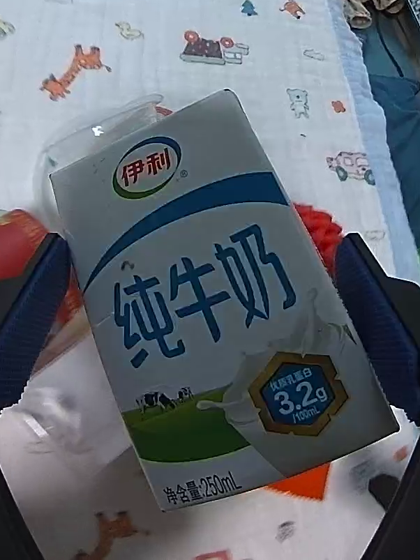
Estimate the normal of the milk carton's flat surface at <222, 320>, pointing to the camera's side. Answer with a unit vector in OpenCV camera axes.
[-0.21, -0.14, -0.97]
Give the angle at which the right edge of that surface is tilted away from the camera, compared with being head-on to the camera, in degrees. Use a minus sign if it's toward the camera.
-11
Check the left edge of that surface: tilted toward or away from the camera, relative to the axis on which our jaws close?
away from the camera
